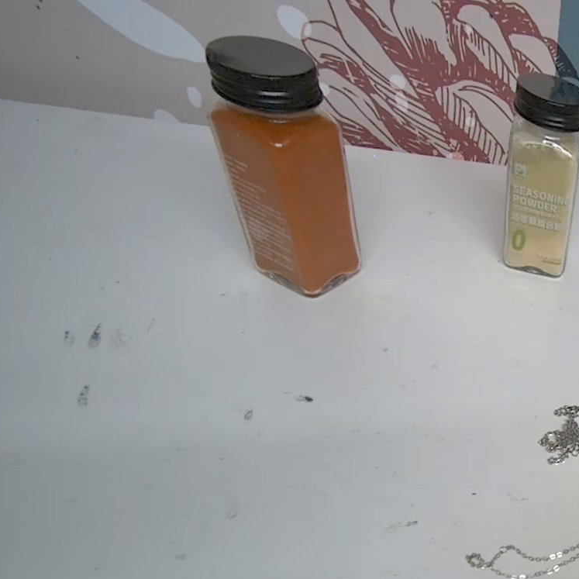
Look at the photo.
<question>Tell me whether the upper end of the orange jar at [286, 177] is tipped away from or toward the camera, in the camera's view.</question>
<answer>Toward the camera.</answer>
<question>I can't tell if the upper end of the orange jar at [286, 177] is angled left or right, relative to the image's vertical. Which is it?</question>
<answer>Left.</answer>
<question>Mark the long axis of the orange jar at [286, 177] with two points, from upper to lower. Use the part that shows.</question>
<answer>[252, 36] and [314, 295]</answer>
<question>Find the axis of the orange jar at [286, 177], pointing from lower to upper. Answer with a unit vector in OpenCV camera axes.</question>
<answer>x=-0.15, y=-0.81, z=-0.56</answer>
